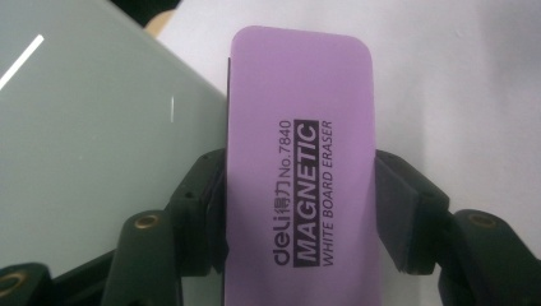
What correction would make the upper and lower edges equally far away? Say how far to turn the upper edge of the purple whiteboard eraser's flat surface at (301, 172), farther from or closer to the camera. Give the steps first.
Normal (right, down, forward): (0.14, -0.11, -0.98)
Result: Turn it closer to the camera by 2°
